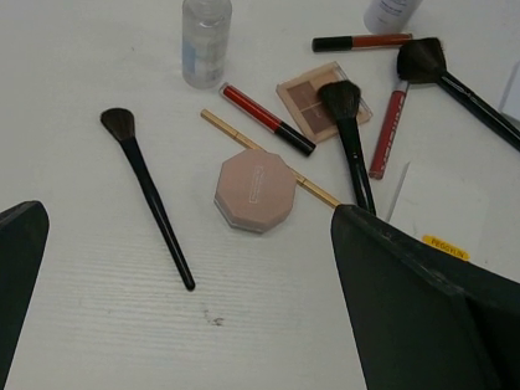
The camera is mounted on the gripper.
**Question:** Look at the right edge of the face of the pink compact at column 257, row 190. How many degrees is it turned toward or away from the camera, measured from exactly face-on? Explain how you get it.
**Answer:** Normal (right, down, forward): (0.13, -0.30, -0.94)
Result: away from the camera by 8 deg

